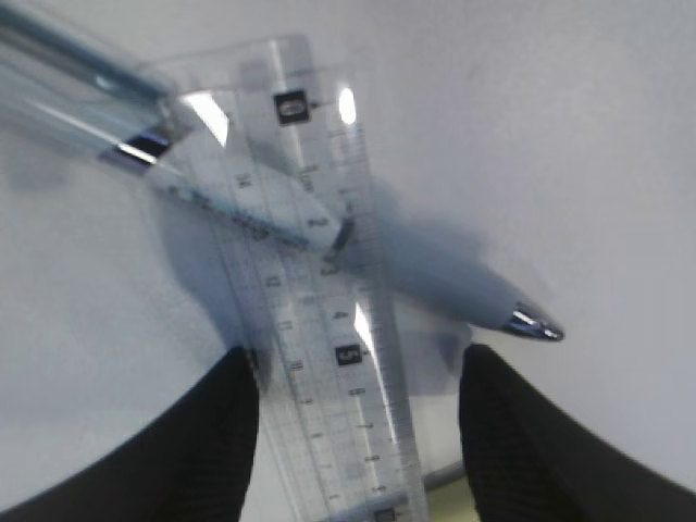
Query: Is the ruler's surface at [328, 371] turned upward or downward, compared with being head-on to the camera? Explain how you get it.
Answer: Normal (right, down, forward): [-0.01, 0.54, -0.84]
Result: Down
